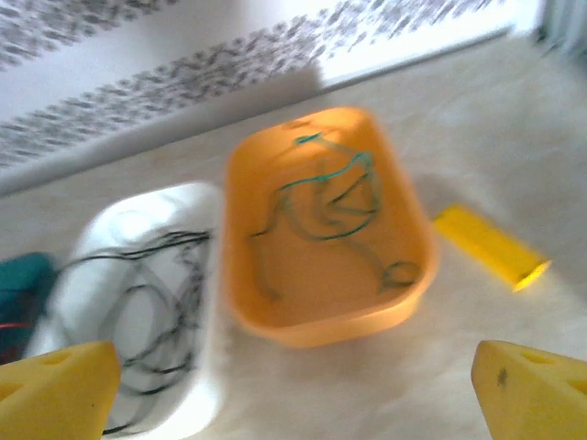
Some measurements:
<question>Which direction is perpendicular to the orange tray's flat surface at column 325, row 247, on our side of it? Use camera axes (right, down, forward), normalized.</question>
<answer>[-0.29, -0.60, -0.75]</answer>
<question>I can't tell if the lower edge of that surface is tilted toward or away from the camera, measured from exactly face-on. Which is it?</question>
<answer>Toward</answer>
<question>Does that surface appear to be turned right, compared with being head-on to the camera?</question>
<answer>No</answer>
